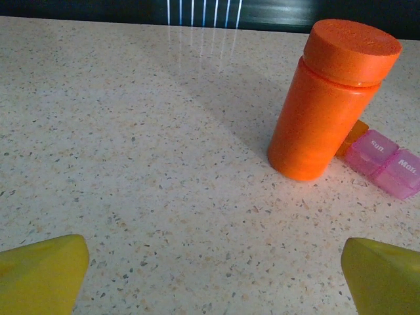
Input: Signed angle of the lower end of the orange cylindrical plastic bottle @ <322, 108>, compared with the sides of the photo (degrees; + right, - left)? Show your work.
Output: Ends: lower <288, 177>; upper <363, 24>
Result: -26
